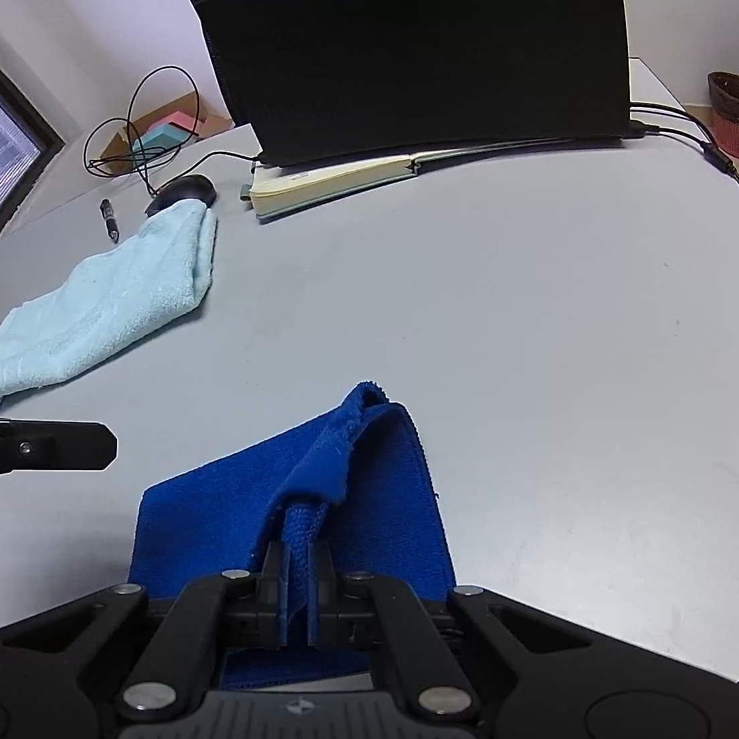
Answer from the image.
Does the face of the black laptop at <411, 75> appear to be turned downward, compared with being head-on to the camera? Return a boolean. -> true
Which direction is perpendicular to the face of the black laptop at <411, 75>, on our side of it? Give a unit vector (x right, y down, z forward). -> [-0.10, 0.81, -0.58]
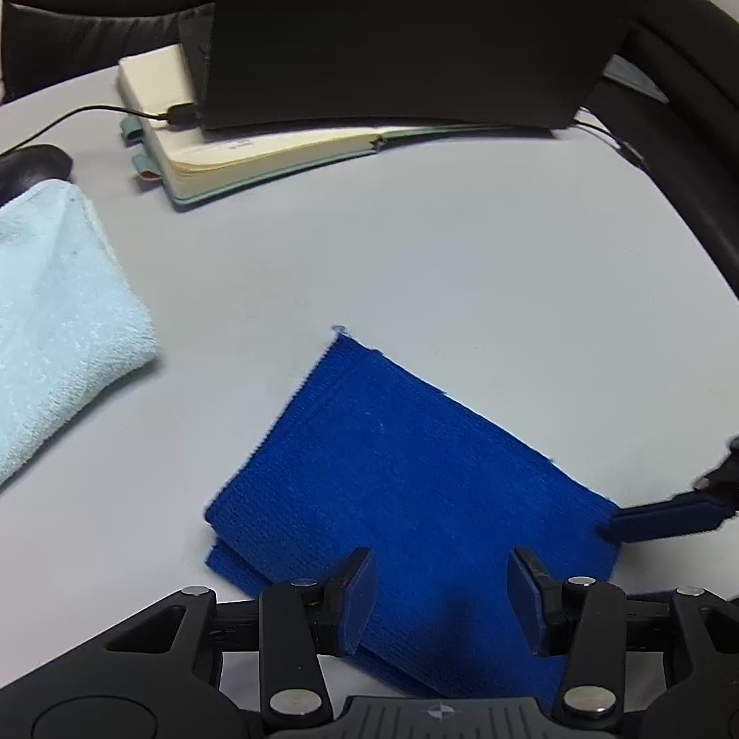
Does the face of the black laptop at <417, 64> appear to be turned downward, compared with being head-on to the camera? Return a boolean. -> true
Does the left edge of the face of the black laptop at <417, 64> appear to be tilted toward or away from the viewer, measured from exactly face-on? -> toward
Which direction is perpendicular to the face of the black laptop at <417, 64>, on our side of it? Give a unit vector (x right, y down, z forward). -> [0.41, 0.82, -0.40]
